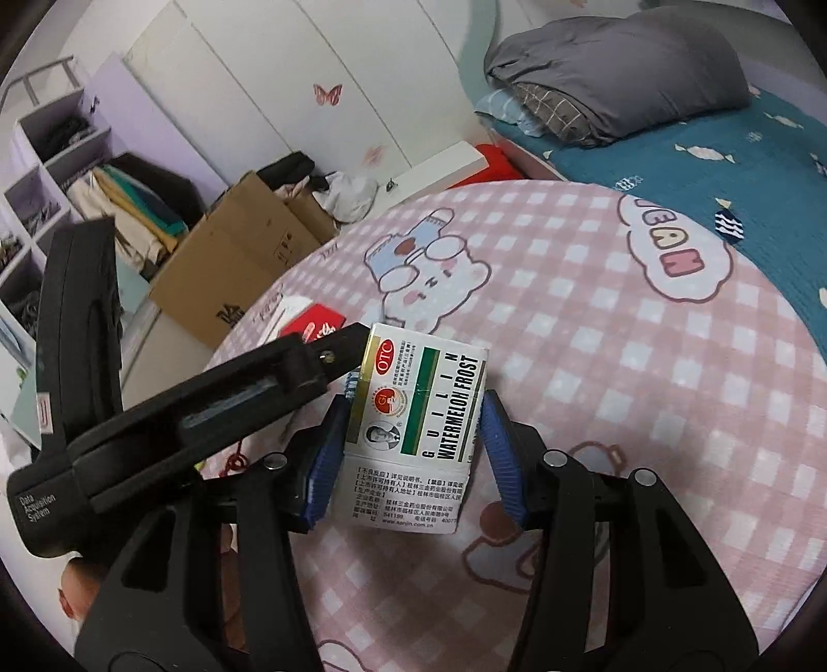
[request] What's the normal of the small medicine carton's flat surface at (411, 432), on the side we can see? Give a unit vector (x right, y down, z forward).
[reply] x=0.16, y=-0.13, z=-0.98
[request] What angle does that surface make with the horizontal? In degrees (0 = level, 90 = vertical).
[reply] 50°
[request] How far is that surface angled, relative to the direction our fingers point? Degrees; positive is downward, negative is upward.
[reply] -25
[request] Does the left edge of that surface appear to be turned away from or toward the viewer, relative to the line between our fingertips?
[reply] toward
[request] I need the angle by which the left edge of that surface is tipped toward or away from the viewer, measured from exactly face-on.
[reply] toward by 9°
